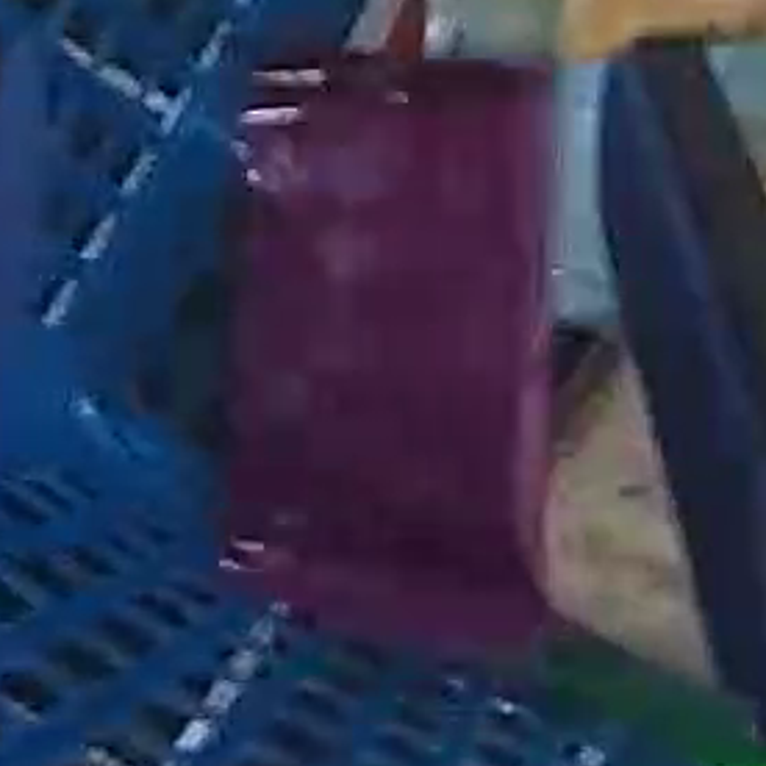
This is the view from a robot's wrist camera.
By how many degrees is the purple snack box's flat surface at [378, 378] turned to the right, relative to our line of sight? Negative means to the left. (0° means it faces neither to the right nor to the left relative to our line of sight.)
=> -24
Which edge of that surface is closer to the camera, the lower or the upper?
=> the upper edge
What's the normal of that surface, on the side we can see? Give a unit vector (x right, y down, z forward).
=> x=-0.39, y=0.25, z=-0.89
